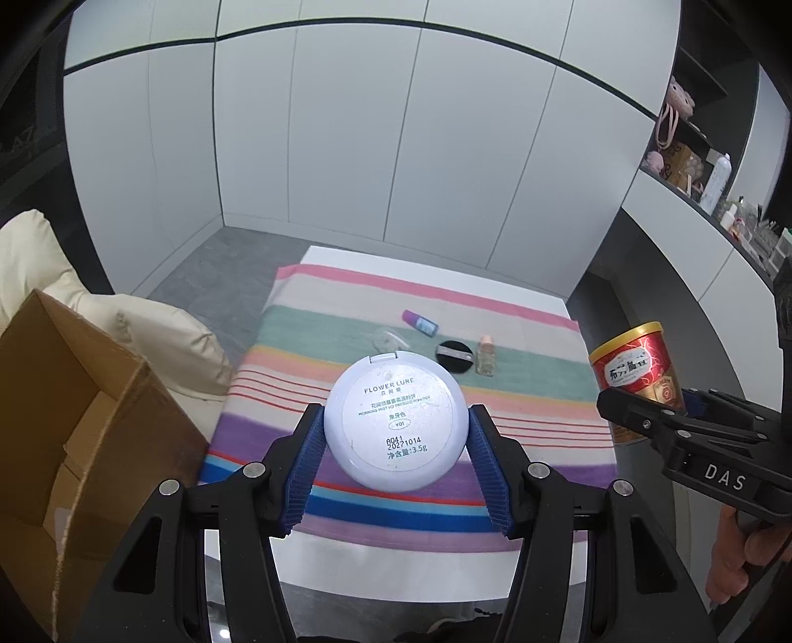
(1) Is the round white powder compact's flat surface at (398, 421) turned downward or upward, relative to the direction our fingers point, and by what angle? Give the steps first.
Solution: Normal (right, down, forward): x=0.05, y=-0.48, z=-0.88
Fingers: x=-0.02, y=-0.22, z=0.97
Result: Upward by 42°
